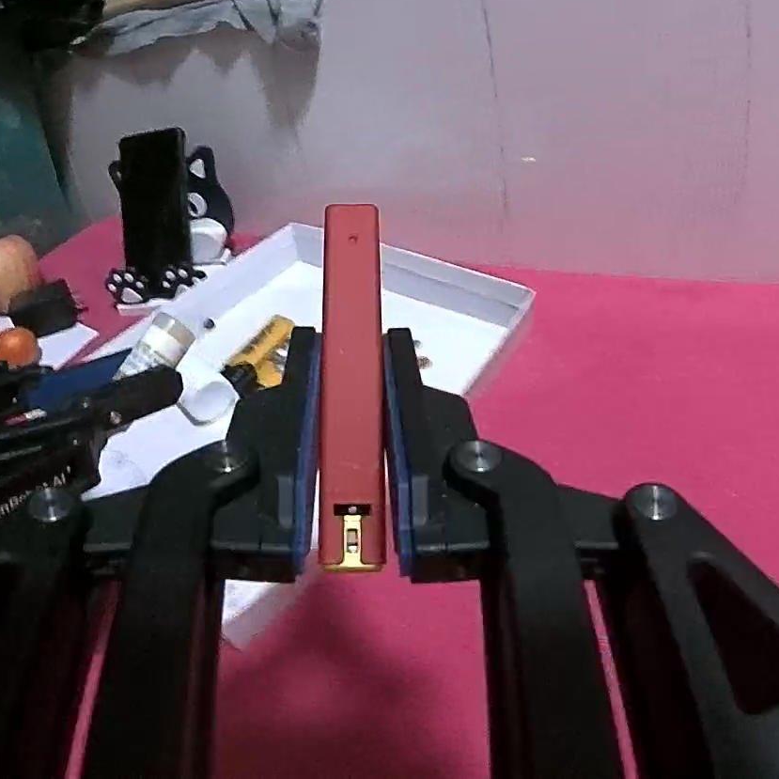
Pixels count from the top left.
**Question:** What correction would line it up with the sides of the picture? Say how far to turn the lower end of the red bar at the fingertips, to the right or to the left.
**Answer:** 0°

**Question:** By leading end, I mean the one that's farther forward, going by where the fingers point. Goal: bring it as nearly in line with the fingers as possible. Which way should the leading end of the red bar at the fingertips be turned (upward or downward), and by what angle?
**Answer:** turn it 34° downward

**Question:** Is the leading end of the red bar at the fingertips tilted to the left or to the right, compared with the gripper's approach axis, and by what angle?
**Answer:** 1° to the right

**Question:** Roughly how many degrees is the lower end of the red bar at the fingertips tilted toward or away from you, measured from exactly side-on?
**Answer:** 24° toward me

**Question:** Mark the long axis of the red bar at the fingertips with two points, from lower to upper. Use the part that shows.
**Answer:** x=350, y=570 and x=353, y=205

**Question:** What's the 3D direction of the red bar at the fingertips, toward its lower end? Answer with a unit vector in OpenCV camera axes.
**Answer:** (0.03, 0.93, -0.37)

